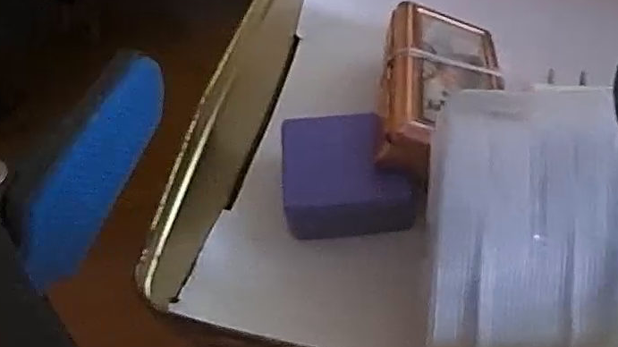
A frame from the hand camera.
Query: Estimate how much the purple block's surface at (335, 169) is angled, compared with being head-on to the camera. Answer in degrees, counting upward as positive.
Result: 31
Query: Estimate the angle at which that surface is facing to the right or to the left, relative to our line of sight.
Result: To the left by 3 degrees.
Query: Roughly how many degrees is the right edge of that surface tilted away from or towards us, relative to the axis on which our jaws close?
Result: 0 degrees.
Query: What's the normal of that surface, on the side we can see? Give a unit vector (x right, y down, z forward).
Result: (-0.08, -0.51, -0.86)
